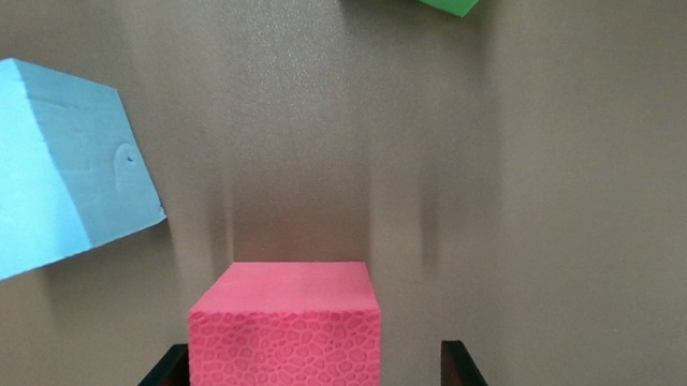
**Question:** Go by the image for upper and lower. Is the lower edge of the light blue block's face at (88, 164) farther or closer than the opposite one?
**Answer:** Closer.

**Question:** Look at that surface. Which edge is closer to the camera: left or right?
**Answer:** Left.

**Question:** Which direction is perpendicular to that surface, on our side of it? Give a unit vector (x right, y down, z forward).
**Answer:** x=0.94, y=-0.33, z=-0.03

